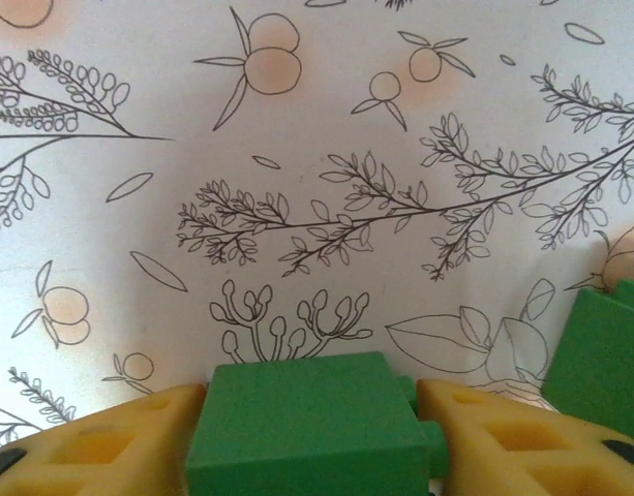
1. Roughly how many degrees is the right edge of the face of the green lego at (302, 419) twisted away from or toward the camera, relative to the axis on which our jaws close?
toward by 2°
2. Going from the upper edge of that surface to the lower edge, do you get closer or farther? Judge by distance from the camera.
closer
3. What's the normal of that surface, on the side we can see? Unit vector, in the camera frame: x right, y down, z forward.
x=-0.04, y=-0.96, z=-0.28
